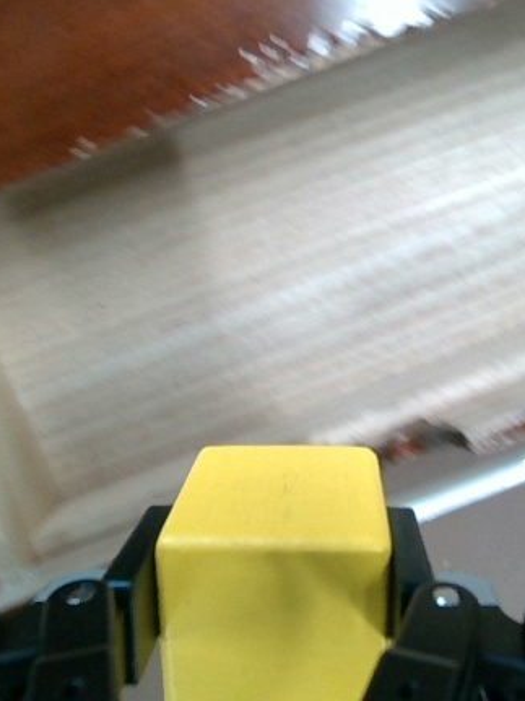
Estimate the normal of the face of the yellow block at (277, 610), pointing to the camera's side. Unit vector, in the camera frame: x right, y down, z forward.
(-0.09, 0.26, -0.96)
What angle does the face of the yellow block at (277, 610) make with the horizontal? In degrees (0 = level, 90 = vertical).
5°
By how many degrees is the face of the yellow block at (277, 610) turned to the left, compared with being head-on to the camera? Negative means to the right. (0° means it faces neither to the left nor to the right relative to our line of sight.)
4
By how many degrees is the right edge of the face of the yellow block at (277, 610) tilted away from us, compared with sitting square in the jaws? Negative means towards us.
0
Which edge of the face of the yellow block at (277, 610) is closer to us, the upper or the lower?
Upper
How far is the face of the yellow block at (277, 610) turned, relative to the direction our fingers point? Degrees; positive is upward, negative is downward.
-5
